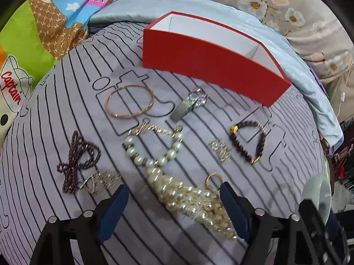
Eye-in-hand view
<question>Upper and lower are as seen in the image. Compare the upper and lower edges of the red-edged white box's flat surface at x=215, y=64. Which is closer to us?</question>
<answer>The upper edge</answer>
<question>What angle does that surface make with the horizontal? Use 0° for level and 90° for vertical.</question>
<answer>89 degrees</answer>
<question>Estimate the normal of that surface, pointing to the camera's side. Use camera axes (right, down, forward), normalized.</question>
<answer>[-0.19, 0.86, -0.47]</answer>
